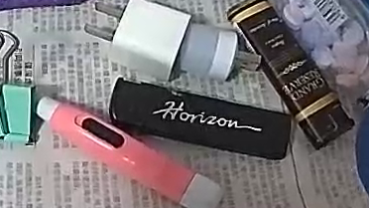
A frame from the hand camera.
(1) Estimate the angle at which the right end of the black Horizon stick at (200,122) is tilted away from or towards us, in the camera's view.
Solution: away from us by 5°
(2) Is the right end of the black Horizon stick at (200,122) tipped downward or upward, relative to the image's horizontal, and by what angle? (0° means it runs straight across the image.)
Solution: downward by 12°
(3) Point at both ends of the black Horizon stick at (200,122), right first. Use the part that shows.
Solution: (291,140) and (109,101)
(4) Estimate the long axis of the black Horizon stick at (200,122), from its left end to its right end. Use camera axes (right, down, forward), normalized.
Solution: [0.97, 0.22, 0.05]
